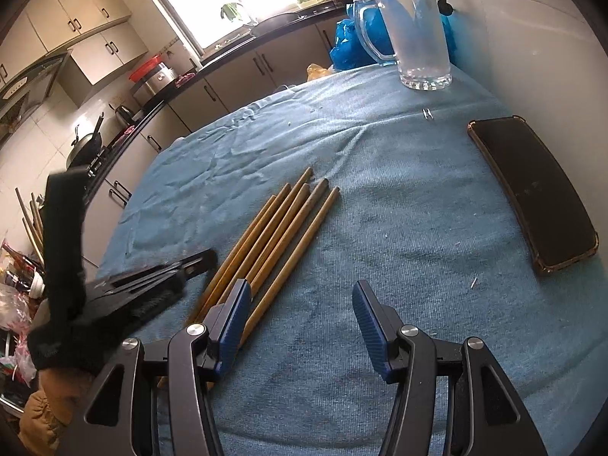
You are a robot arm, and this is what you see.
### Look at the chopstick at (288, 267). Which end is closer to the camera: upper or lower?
lower

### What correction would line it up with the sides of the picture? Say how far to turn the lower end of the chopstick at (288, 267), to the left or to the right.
turn it right by 33 degrees

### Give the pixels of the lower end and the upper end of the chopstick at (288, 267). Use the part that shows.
(237, 345) and (338, 188)

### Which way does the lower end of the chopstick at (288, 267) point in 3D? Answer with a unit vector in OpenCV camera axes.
x=-0.52, y=0.80, z=-0.31

